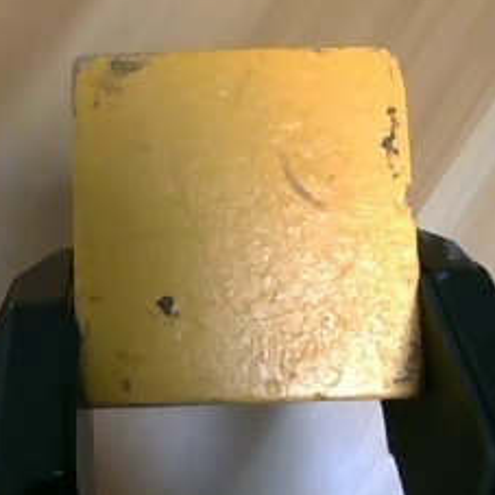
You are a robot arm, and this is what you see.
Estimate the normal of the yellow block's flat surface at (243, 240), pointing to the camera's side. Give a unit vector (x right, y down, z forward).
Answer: x=0.09, y=-0.13, z=-0.99
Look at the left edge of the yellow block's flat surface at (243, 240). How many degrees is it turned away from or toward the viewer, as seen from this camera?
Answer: toward by 5 degrees
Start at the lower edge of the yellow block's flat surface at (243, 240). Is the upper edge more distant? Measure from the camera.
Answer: yes
